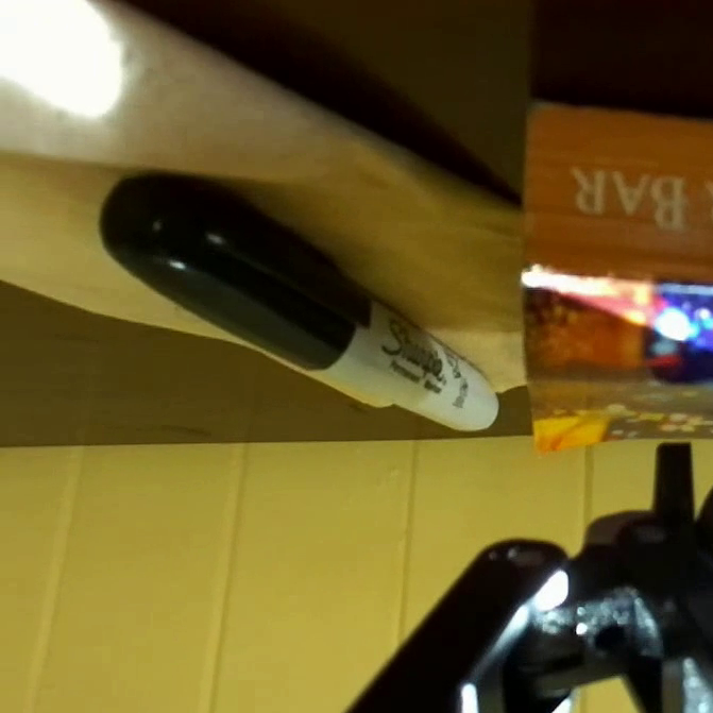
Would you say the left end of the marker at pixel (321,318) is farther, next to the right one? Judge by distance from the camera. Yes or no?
no
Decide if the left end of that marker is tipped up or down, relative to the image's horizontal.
up
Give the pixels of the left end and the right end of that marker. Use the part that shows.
(111,190) and (492,423)
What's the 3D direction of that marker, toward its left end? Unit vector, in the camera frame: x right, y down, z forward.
(-0.50, -0.31, -0.81)
